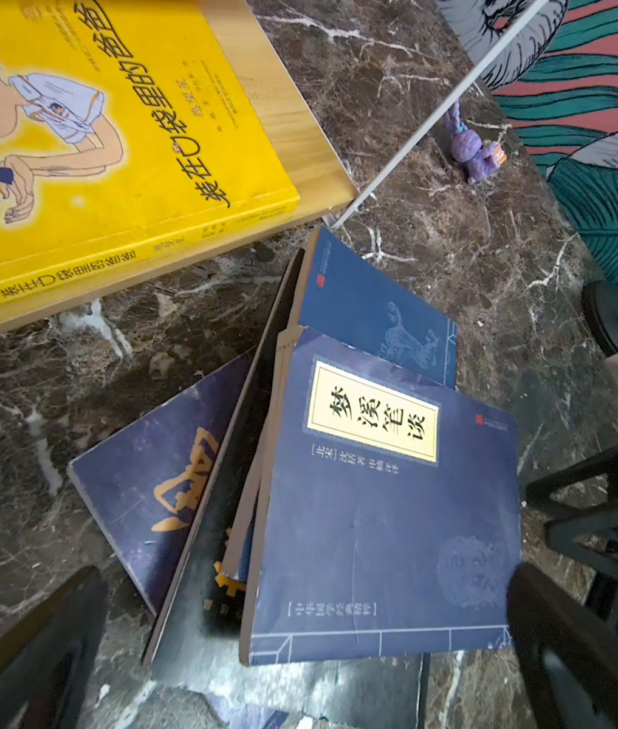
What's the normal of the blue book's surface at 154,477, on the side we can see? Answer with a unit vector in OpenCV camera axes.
x=0.62, y=-0.19, z=-0.76
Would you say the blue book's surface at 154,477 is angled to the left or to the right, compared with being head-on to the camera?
Right
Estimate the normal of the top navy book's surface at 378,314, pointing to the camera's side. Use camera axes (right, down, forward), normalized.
x=0.56, y=-0.23, z=-0.80
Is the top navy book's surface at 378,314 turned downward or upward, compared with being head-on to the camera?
Up
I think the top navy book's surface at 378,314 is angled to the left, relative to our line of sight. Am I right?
No
